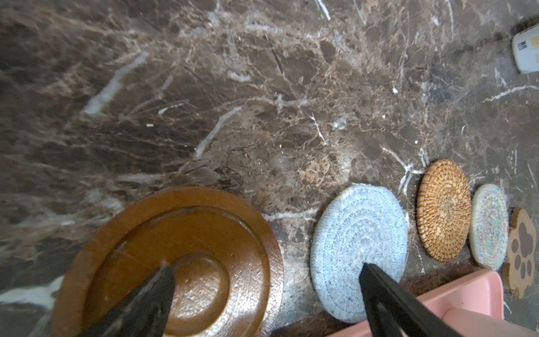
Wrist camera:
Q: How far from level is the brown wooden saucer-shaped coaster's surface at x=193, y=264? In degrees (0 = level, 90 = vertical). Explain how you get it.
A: Normal (right, down, forward): [0.38, 0.00, -0.93]
Up: [0.41, -0.01, -0.91]
Result: 2°
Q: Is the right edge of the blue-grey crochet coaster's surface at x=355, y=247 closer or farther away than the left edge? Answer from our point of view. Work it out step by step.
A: Normal (right, down, forward): [0.41, -0.01, -0.91]
Result: farther away
